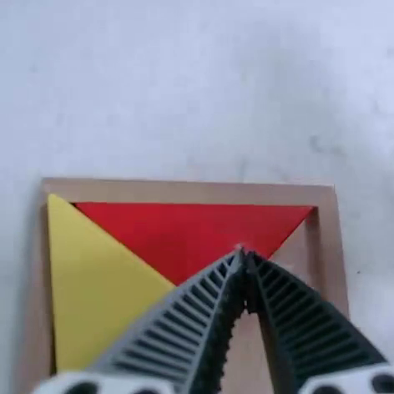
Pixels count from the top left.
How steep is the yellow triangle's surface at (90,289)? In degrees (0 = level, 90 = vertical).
2°
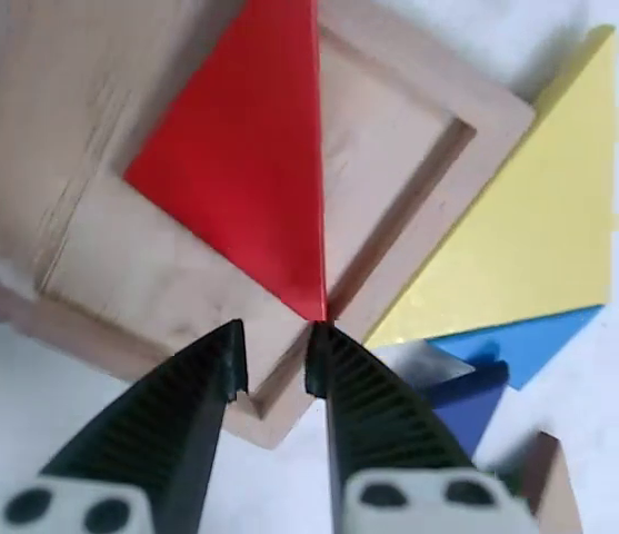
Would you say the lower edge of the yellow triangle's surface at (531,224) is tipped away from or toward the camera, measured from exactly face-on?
Away
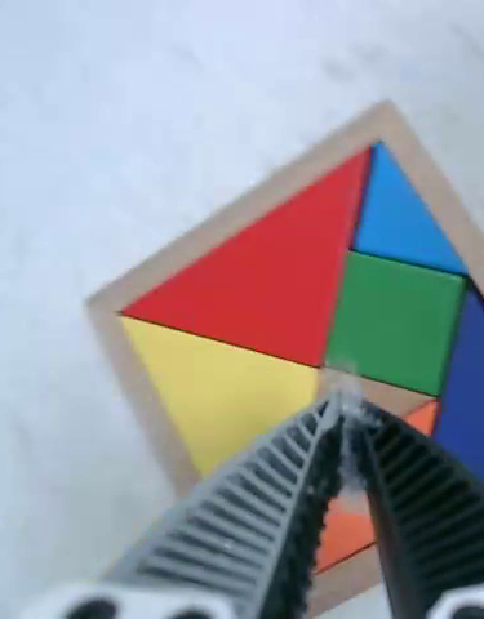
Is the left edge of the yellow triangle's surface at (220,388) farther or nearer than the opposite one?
Farther
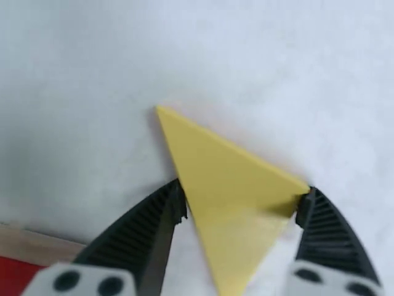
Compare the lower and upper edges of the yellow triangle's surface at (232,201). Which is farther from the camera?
Lower
